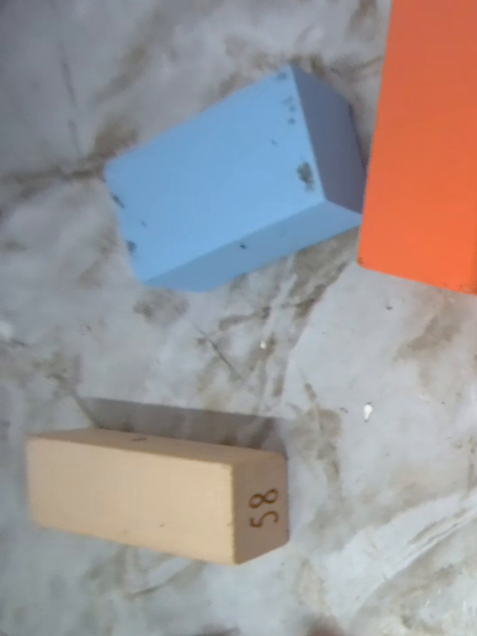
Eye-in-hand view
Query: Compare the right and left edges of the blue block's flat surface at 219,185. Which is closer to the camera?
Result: right
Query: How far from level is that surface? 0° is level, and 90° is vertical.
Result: 1°
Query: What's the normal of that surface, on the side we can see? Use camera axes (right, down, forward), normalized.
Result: [-0.80, -0.01, -0.60]
